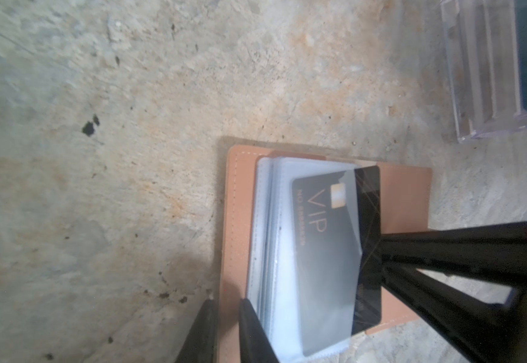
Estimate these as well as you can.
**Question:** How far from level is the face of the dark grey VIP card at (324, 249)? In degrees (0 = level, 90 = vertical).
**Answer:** 3°.

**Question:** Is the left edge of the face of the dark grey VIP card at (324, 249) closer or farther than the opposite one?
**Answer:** Closer.

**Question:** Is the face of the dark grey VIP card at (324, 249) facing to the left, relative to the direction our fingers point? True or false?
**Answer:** False.

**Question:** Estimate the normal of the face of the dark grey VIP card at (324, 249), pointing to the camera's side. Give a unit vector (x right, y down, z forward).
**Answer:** x=0.47, y=0.03, z=-0.88

